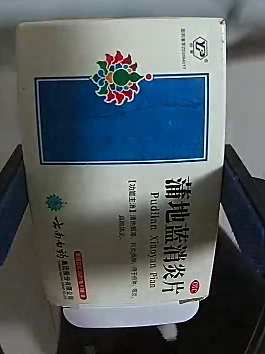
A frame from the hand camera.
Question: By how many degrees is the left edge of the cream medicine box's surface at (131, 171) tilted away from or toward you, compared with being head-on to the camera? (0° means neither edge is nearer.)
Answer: Toward me by 5°.

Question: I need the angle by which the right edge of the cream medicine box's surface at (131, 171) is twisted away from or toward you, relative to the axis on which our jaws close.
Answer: Away from me by 2°.

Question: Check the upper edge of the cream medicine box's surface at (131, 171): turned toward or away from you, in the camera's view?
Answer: Toward me.

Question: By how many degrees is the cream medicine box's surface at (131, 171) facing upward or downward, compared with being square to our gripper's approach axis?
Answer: Upward by 16°.

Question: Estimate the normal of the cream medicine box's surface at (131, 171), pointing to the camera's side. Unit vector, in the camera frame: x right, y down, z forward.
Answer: (0.08, 0.33, -0.94)

